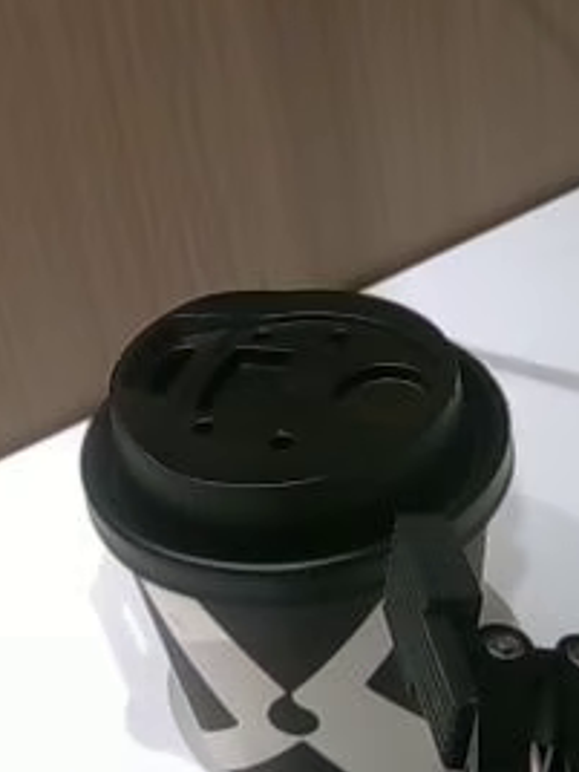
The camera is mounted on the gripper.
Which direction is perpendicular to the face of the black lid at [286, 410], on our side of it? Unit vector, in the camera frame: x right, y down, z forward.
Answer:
[-0.06, -0.78, -0.62]
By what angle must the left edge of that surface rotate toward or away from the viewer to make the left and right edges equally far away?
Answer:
turn it toward the viewer by 5 degrees
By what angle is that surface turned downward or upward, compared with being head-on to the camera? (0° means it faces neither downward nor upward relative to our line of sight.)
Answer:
up by 50 degrees
